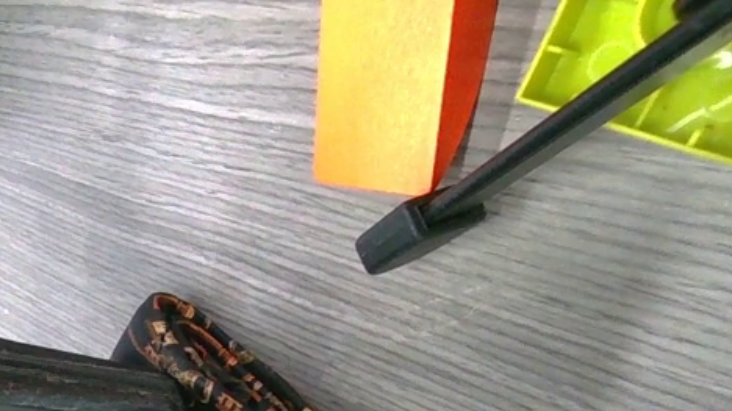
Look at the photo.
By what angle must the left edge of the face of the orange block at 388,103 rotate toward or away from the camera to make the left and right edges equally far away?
Turn it toward the camera by 29°
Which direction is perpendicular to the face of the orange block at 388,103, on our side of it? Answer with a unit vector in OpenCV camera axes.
x=-0.51, y=0.18, z=-0.84
